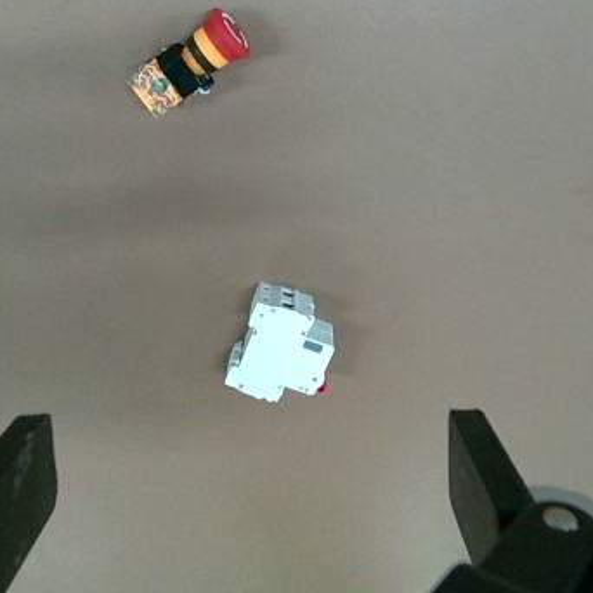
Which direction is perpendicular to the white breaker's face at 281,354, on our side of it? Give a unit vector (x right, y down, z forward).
[-0.02, 0.44, -0.90]

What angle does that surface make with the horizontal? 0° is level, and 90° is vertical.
1 degree

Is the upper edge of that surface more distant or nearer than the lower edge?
nearer

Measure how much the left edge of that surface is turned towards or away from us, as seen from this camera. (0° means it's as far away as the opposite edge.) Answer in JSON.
{"direction": "away", "degrees": 2}

